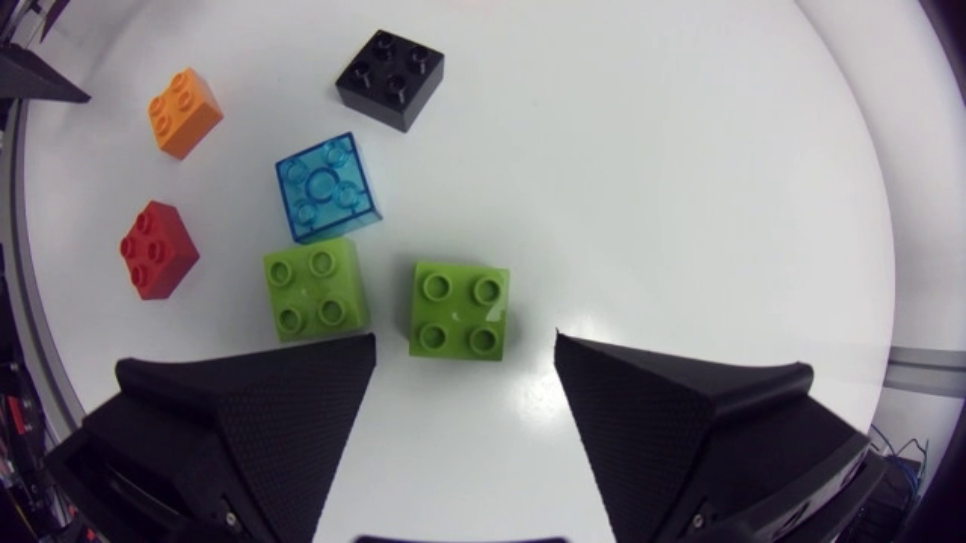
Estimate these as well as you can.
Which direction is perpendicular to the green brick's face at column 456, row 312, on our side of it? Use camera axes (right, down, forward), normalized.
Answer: x=0.09, y=-0.02, z=-1.00
